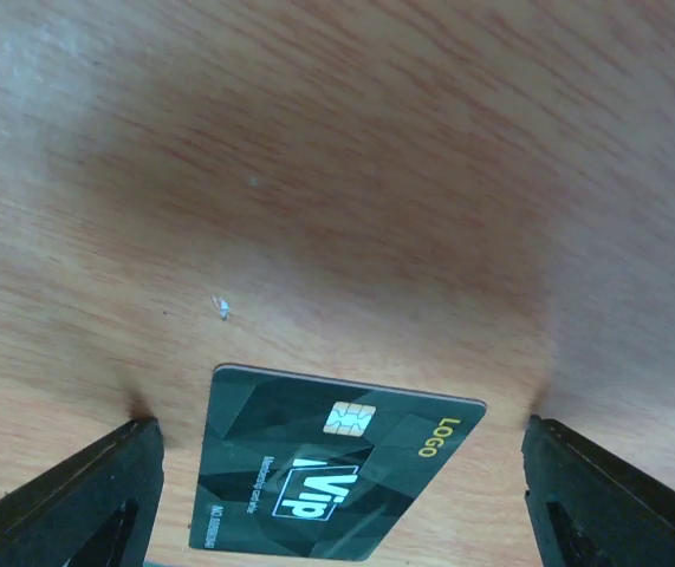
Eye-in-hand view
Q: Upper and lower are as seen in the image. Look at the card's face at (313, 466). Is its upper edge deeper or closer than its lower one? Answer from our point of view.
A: Closer.
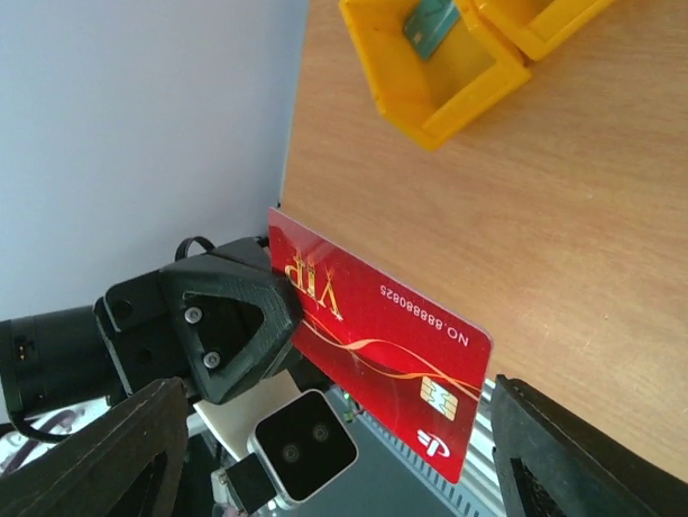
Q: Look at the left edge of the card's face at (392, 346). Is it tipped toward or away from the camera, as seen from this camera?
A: Away from the camera.
